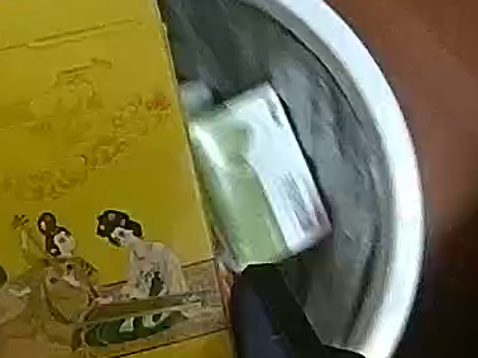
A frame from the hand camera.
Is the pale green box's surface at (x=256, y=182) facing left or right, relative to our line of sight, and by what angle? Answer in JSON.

{"direction": "right", "degrees": 8}

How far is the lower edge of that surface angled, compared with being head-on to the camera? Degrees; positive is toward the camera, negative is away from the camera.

-2

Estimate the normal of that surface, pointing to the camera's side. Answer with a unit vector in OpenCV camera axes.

x=0.12, y=0.03, z=-0.99

